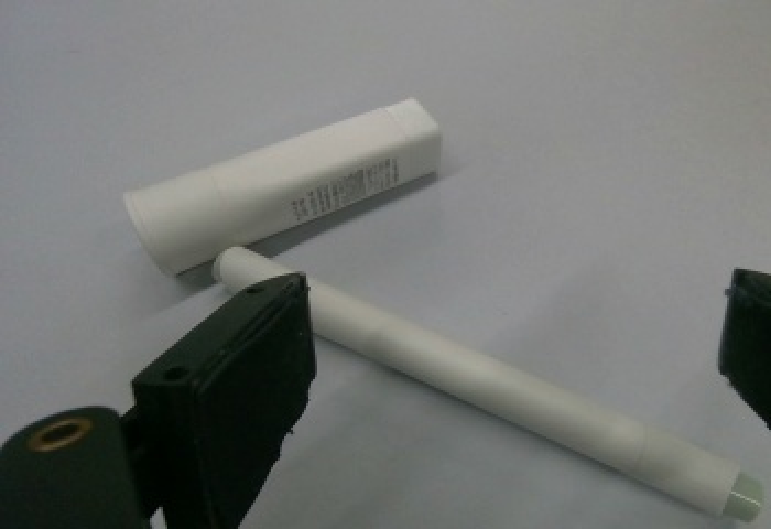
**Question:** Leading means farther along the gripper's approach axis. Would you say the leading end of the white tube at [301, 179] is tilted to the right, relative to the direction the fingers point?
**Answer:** yes

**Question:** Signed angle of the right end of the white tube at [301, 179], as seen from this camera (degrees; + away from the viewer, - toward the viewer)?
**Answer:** 12

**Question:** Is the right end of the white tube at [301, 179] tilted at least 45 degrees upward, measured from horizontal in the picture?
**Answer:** no

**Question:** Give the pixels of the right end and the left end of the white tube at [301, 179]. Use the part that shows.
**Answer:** [438, 127] and [142, 241]

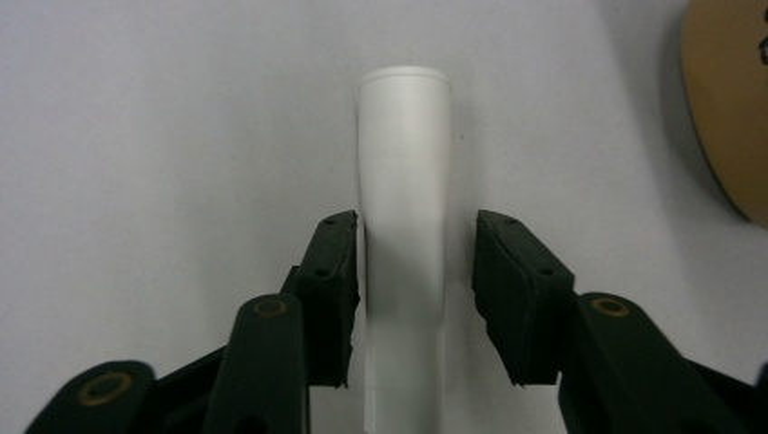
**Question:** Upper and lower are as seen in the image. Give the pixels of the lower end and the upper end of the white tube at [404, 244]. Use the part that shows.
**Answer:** [402, 433] and [406, 67]

